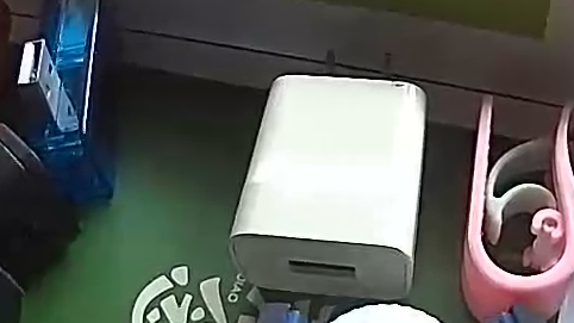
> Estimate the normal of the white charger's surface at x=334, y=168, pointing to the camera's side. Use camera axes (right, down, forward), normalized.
[-0.11, -0.61, -0.79]
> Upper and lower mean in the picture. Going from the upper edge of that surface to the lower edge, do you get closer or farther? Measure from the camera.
closer
